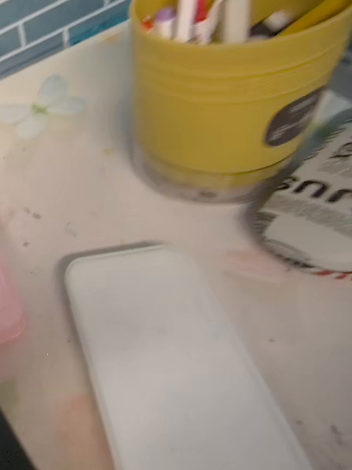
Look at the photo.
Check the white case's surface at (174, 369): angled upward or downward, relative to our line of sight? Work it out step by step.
Normal (right, down, forward): x=0.07, y=-0.63, z=-0.77
Result: Up.
